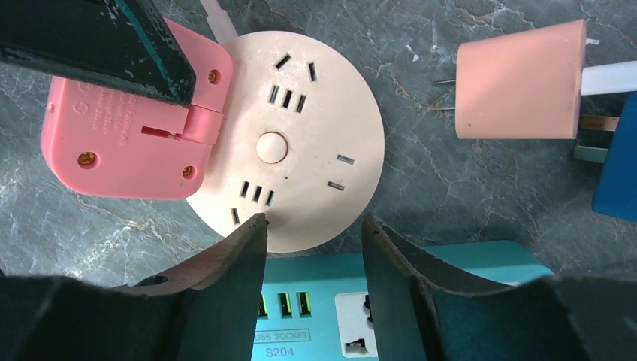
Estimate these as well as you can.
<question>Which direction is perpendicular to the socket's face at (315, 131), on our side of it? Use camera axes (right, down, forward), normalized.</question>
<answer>(-0.09, 0.17, -0.98)</answer>
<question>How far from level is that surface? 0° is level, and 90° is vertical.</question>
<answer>3°.</answer>
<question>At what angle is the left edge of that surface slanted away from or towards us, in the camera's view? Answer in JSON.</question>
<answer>{"direction": "away", "degrees": 6}</answer>
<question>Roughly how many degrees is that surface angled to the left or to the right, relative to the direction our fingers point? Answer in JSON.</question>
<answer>{"direction": "left", "degrees": 7}</answer>
